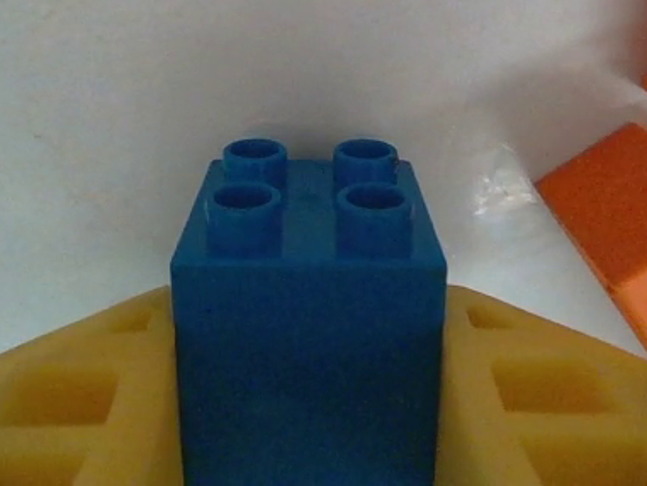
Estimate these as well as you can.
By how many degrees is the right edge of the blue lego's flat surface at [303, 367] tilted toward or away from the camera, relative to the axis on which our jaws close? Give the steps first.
Normal (right, down, forward): (0.01, 0.39, -0.92)
Line between the fingertips: (1.00, -0.02, 0.02)
Result: toward the camera by 1°
